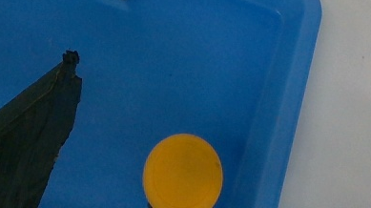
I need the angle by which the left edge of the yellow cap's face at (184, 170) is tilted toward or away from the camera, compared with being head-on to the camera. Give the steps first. Normal (right, down, forward): [0.04, -0.26, -0.96]
Result: toward the camera by 2°
